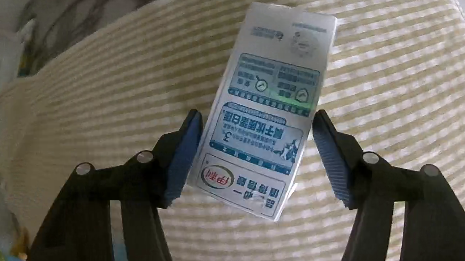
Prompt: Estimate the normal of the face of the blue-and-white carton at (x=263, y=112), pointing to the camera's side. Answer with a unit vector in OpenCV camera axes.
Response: (-0.34, -0.01, -0.94)

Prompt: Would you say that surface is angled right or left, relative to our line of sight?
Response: left

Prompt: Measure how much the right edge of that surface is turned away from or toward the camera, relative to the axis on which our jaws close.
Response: 14 degrees toward the camera

